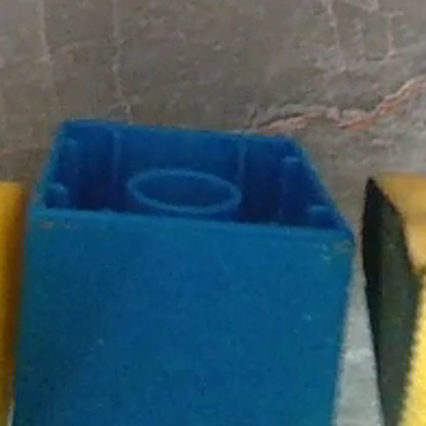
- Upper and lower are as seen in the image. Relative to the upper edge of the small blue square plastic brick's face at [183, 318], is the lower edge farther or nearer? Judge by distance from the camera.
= Farther.
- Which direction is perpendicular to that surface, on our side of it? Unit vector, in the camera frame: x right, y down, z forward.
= x=0.02, y=0.36, z=-0.93
